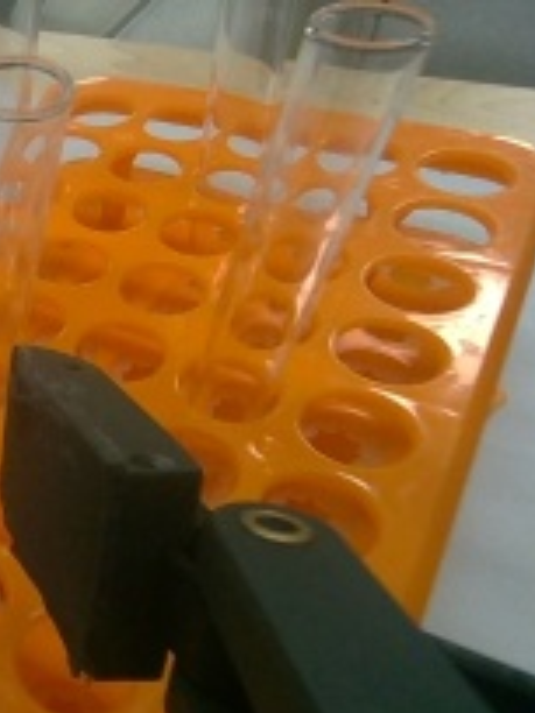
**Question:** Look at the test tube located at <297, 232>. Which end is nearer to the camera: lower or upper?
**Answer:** The upper end.

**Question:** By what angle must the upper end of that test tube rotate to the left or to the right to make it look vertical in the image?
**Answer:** Turn it to the left by 21°.

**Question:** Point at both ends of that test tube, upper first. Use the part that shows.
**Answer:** <383, 6> and <225, 421>

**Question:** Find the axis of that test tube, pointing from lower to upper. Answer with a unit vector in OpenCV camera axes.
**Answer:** x=0.21, y=-0.62, z=-0.76

